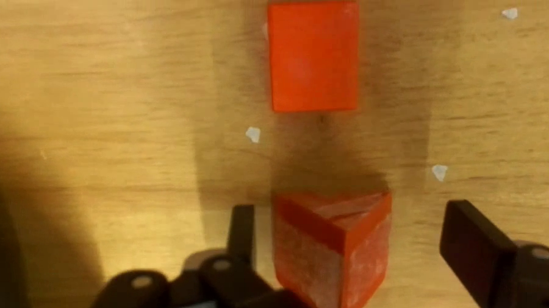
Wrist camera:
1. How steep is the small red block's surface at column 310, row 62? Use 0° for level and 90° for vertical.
3 degrees.
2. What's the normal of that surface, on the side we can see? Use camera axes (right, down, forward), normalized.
x=-0.04, y=0.22, z=-0.97
